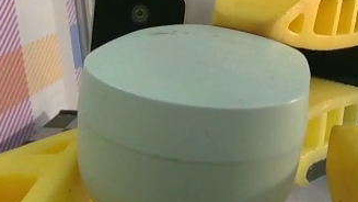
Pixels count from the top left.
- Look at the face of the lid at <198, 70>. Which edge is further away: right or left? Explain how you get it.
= Normal (right, down, forward): [0.12, -0.89, -0.44]
Result: right
